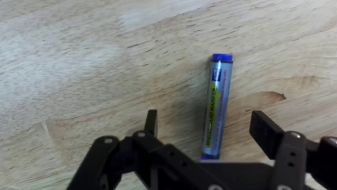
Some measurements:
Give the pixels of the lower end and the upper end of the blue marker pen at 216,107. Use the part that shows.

210,160 and 222,53

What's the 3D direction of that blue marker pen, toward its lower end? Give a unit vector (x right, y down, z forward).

(-0.05, 0.97, 0.23)

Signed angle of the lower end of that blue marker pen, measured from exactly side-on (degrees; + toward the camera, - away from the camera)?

-17

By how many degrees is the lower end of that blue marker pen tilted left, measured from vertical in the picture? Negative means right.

7

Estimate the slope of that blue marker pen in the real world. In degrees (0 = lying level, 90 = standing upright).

1°

